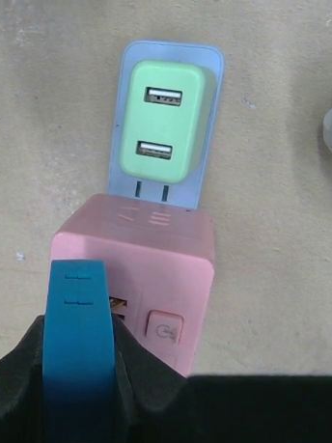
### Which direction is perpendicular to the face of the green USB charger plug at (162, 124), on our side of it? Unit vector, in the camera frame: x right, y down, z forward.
[-0.14, 0.26, -0.95]

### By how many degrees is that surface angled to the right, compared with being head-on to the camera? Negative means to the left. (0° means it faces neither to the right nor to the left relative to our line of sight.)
-9

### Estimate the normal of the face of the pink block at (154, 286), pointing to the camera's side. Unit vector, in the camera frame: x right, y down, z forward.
[-0.08, 0.26, -0.96]

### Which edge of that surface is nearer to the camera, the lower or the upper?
upper

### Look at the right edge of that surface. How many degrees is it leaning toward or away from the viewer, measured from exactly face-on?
toward by 7°

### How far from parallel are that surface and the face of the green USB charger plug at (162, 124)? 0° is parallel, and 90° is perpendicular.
4°

